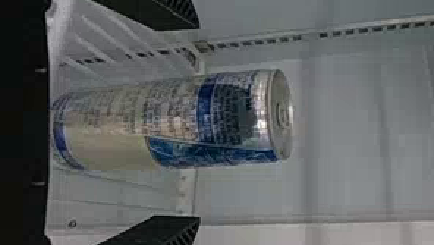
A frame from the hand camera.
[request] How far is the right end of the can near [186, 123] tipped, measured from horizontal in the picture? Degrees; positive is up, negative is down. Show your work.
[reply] Ends: right [291, 114]; left [51, 135]
Result: 5
